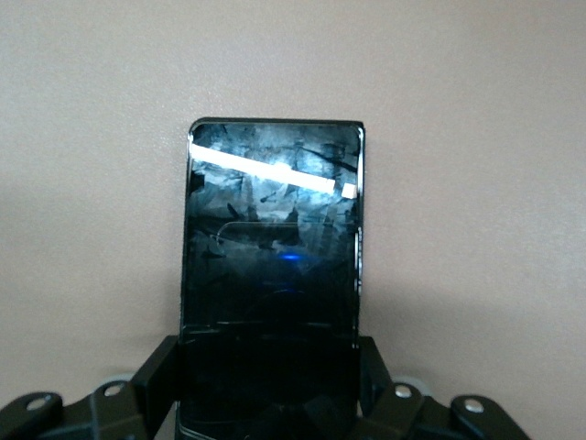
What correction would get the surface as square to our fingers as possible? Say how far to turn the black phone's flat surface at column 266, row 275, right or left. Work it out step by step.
Normal (right, down, forward): (-0.01, -0.04, -1.00)
Fingers: (0.00, -0.11, 0.99)
Result: Turn it 1 degree right
